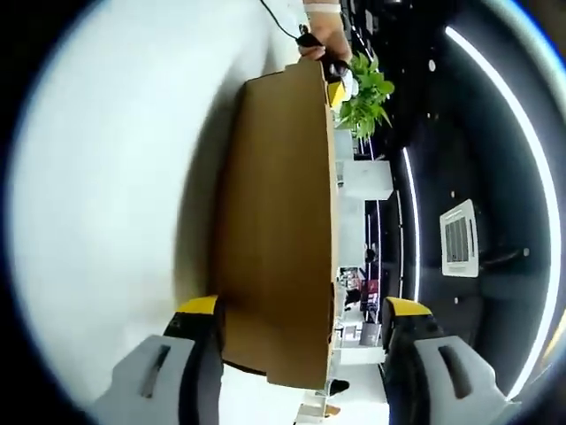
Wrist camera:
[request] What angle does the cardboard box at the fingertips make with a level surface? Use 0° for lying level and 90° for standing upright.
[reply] 1 degree
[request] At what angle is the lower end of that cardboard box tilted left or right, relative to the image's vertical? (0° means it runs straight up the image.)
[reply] Left by 2 degrees
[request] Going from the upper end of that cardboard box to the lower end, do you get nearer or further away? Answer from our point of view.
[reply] Nearer
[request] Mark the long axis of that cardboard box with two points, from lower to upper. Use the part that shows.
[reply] <277, 390> and <289, 59>
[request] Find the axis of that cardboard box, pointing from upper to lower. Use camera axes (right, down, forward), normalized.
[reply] (-0.03, 0.97, -0.25)
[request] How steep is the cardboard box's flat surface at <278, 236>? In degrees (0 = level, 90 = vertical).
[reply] 86 degrees
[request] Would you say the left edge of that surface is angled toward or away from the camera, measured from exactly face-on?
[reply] Away
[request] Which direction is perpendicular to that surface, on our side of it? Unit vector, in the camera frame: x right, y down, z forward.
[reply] (-0.40, -0.24, -0.88)
